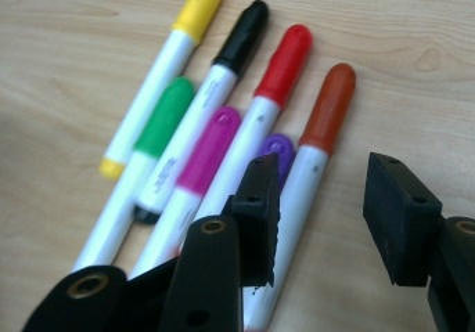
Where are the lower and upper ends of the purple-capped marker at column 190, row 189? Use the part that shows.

column 144, row 282 and column 232, row 108

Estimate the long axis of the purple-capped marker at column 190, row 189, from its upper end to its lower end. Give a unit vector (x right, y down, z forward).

x=-0.43, y=0.90, z=-0.08

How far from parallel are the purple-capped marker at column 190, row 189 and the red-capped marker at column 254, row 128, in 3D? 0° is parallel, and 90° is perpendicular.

2 degrees

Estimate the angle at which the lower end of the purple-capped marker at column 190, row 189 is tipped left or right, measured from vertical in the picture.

27 degrees left

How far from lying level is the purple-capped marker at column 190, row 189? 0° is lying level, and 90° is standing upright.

1 degree

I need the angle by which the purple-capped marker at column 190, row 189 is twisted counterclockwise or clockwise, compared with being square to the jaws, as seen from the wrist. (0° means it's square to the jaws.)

27 degrees clockwise

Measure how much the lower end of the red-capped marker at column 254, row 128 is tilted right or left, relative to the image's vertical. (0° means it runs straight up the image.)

28 degrees left

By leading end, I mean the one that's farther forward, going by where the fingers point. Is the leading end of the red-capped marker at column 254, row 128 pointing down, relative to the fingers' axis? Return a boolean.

false

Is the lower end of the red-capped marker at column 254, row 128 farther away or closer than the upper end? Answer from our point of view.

closer

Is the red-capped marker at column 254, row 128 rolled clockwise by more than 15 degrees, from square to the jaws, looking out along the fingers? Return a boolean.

true

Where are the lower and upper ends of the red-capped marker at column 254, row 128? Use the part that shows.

column 202, row 224 and column 308, row 28

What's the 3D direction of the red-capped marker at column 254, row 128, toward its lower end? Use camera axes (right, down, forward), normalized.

x=-0.47, y=0.88, z=-0.10

